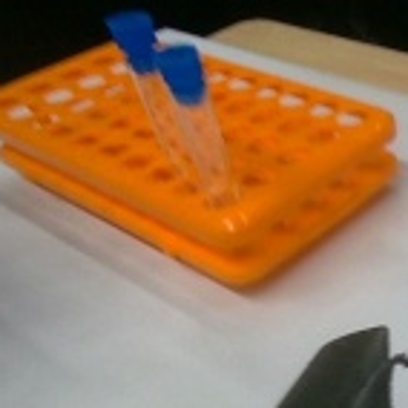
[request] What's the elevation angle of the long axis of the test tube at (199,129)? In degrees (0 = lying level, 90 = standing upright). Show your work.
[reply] Ends: upper (175,46); lower (220,204)
Axis, lower to upper (right, down, forward): [-0.20, -0.78, -0.59]
Up: [-0.30, -0.81, -0.50]
Result: 82°
